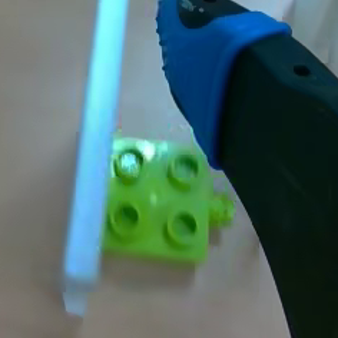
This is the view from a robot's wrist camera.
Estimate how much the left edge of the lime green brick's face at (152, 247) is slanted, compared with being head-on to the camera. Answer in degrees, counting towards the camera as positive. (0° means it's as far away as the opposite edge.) 7
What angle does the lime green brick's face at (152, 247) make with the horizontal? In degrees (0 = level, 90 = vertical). 6 degrees
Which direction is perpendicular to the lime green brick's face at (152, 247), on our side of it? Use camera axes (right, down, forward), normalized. x=0.16, y=-0.14, z=-0.98
